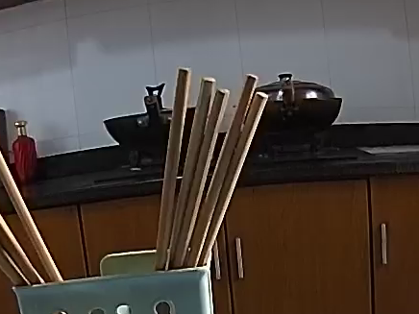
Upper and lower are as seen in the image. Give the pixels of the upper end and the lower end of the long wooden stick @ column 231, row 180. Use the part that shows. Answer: column 263, row 94 and column 199, row 267
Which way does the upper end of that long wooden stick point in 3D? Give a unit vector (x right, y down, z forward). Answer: x=0.29, y=-0.88, z=-0.36
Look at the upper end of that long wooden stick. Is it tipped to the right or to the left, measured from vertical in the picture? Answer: to the right
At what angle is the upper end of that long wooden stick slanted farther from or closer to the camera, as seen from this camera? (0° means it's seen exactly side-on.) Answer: closer to the camera by 23°
